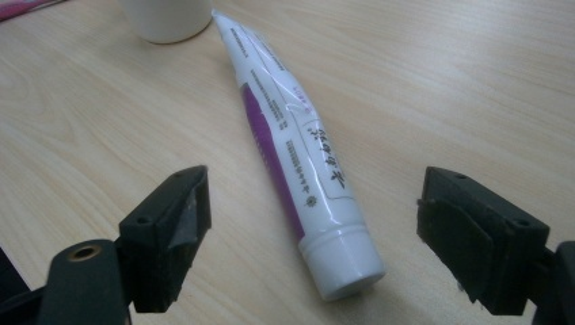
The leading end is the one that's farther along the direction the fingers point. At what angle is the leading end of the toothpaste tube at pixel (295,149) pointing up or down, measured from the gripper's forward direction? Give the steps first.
Ends: upper (230,4); lower (358,291)
Axis, lower to upper (right, down, forward): (-0.32, -0.79, 0.52)
Fingers: (-0.01, -0.31, 0.95)
Result: up by 39 degrees
